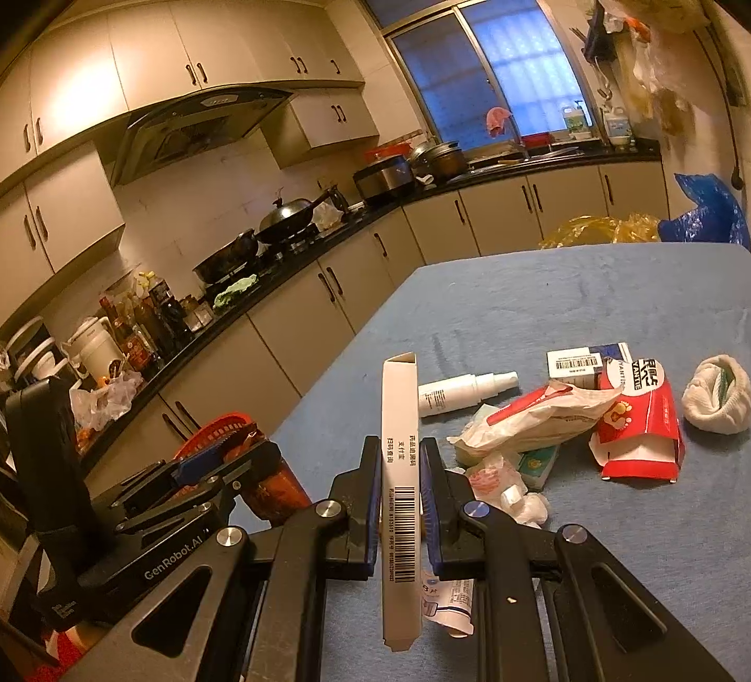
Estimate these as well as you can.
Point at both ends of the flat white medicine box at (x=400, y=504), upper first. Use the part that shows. (x=397, y=353) and (x=403, y=651)
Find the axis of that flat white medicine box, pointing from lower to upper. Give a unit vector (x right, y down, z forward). x=0.01, y=-0.88, z=0.48
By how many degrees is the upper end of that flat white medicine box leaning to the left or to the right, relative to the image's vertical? 1 deg left
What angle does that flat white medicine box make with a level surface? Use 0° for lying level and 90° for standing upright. 29 deg
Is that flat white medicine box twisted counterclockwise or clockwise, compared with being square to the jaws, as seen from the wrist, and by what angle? 1 deg CCW
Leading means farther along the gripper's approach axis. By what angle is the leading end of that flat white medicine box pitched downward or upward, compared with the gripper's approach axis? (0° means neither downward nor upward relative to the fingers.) 50 deg up
